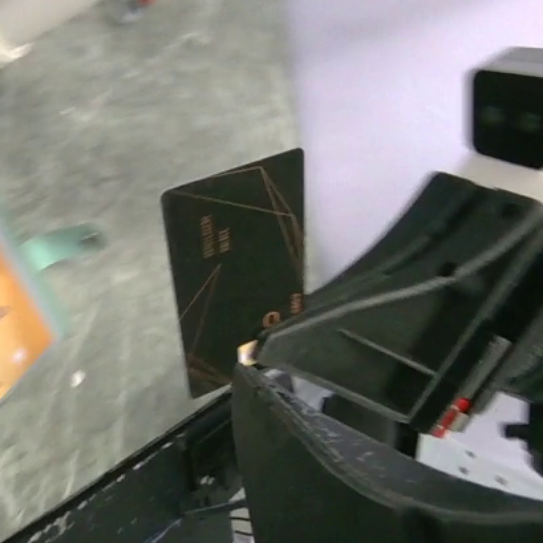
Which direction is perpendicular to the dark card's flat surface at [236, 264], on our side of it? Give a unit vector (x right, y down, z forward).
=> (0.54, 0.37, -0.76)
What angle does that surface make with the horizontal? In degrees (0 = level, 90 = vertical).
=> 37°
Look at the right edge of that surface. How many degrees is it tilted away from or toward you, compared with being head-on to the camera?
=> 32° away
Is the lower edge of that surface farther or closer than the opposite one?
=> farther
